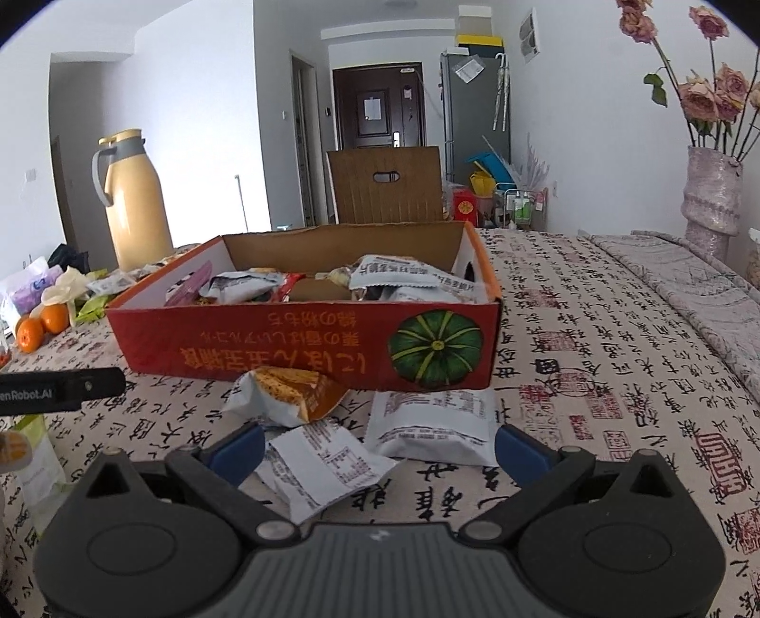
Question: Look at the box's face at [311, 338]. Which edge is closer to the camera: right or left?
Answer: Right

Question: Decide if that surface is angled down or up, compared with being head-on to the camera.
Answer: Down

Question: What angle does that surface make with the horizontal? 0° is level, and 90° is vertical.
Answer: 87°

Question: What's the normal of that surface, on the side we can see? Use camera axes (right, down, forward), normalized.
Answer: (-0.13, 0.48, -0.86)

